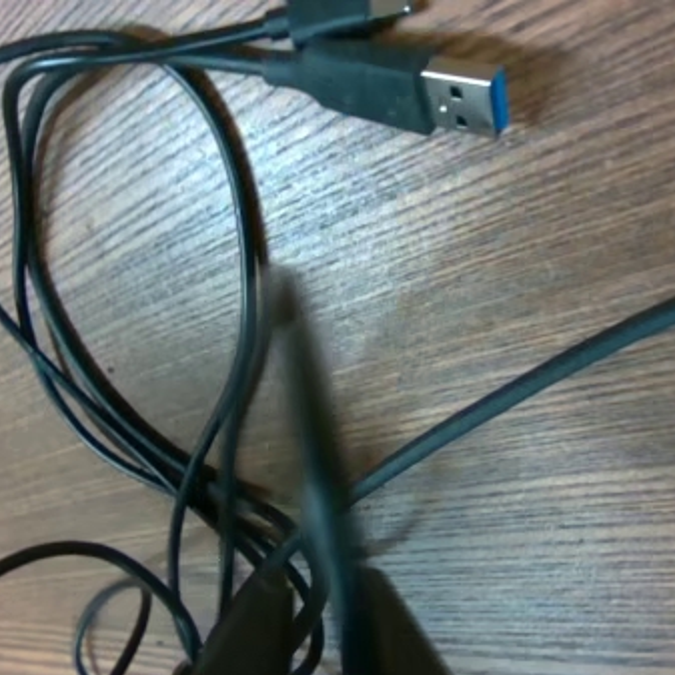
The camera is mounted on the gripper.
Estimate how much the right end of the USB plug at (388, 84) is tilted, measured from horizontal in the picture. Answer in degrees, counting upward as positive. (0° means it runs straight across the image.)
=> -11
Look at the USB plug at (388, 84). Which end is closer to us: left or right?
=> Right.
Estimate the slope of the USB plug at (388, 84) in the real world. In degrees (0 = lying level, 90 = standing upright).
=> 4°.
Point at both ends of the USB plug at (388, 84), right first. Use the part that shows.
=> (511, 107) and (265, 61)
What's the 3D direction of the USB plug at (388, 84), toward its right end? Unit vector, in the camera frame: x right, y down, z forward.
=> (0.84, 0.33, -0.43)
